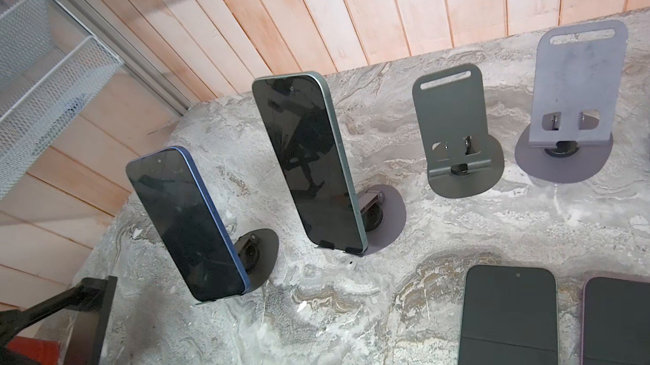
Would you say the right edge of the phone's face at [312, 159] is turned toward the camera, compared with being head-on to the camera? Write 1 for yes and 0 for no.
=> 1
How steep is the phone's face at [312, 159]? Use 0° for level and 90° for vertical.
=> 63 degrees
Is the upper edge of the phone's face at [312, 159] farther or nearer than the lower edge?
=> Nearer
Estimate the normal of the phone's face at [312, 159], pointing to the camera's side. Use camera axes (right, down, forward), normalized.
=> [-0.60, 0.45, -0.65]
